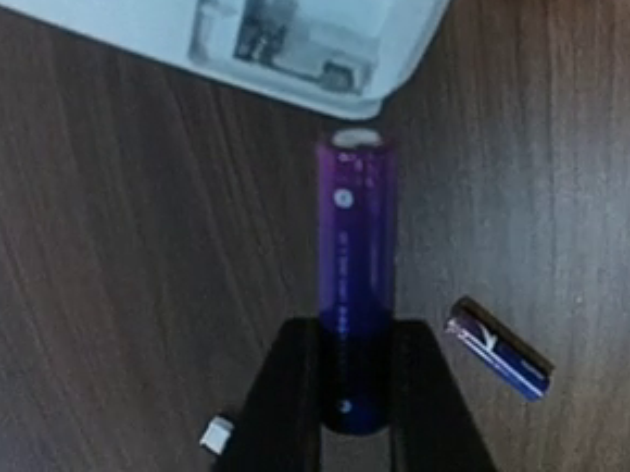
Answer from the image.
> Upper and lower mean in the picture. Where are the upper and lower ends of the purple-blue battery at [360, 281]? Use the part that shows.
[364, 129] and [355, 434]
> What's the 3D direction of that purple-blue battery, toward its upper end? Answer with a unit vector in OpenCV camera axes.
[0.02, -0.95, -0.31]
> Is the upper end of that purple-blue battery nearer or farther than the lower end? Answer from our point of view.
nearer
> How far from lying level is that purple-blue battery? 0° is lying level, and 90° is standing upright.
14°
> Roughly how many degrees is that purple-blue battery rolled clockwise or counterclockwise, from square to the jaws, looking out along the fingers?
clockwise by 1°
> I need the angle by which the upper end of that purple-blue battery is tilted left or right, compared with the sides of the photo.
right by 2°
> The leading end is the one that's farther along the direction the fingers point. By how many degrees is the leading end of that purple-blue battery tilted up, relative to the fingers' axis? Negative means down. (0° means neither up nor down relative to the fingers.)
63
